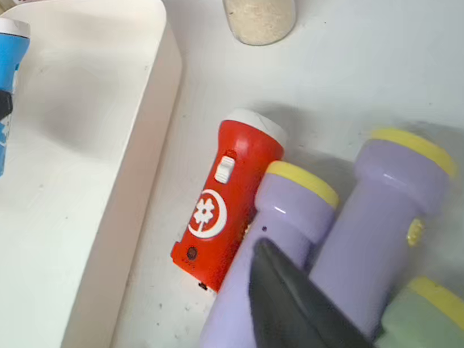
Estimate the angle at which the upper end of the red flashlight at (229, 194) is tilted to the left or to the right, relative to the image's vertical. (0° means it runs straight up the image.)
21 degrees right
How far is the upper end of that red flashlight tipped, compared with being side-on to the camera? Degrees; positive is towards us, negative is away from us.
-7
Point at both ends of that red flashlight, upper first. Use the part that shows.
(259, 114) and (196, 280)
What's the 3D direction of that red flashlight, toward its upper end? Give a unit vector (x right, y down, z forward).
x=0.40, y=-0.90, z=0.16
